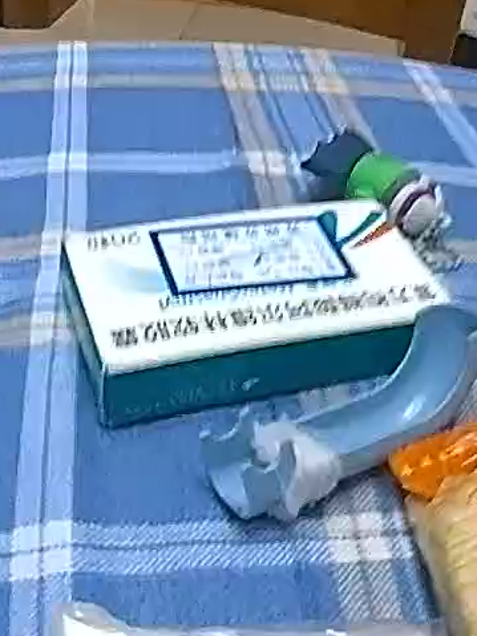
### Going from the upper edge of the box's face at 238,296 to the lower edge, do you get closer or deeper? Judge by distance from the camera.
Closer

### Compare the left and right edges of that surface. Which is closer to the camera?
The left edge

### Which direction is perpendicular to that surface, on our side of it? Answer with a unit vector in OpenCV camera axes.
(0.10, -0.72, -0.68)

